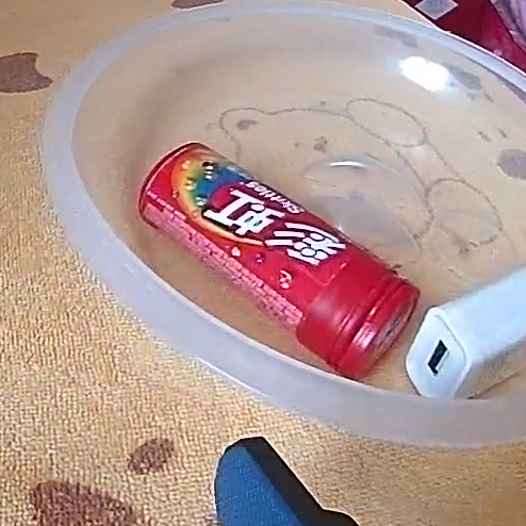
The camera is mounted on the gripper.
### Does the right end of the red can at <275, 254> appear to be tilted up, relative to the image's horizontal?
no

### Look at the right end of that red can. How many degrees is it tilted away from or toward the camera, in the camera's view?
toward the camera by 23°

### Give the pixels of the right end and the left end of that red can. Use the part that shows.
<391, 346> and <153, 166>

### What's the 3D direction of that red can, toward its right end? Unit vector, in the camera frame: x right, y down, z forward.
x=0.75, y=0.55, z=-0.37

